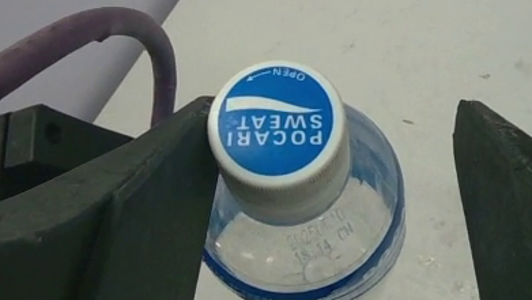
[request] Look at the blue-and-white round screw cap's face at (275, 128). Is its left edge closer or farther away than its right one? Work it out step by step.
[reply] Normal (right, down, forward): x=-0.15, y=-0.32, z=-0.94
Result: Farther away.
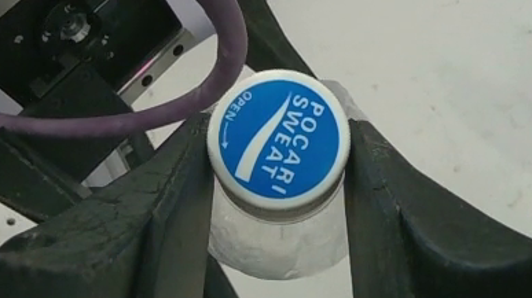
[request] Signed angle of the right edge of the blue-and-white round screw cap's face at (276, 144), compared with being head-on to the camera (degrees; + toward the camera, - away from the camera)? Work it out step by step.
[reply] Normal (right, down, forward): x=0.00, y=-0.23, z=-0.97
Result: -1
